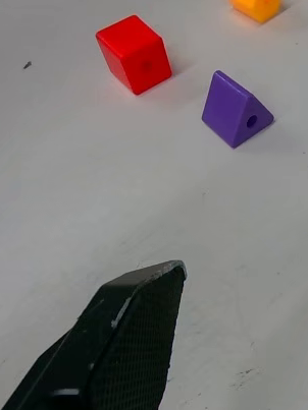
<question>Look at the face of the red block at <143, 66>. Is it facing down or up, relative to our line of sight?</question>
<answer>down</answer>
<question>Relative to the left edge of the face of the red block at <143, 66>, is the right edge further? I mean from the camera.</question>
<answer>yep</answer>
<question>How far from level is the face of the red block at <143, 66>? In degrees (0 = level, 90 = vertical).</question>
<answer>88 degrees</answer>
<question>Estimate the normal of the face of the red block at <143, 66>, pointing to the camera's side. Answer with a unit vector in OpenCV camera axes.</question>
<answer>x=0.48, y=0.61, z=-0.63</answer>
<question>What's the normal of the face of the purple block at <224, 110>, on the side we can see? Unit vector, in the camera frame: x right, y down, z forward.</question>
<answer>x=-0.82, y=0.28, z=-0.50</answer>
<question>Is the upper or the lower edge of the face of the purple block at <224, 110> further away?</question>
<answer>lower</answer>
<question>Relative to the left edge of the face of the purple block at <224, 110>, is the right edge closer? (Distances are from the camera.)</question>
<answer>yep</answer>
